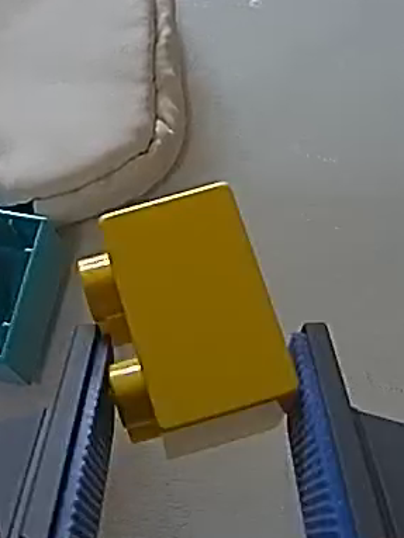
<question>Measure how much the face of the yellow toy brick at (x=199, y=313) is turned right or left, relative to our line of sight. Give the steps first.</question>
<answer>Normal (right, down, forward): x=-0.01, y=-0.32, z=-0.95
Result: left by 1°</answer>
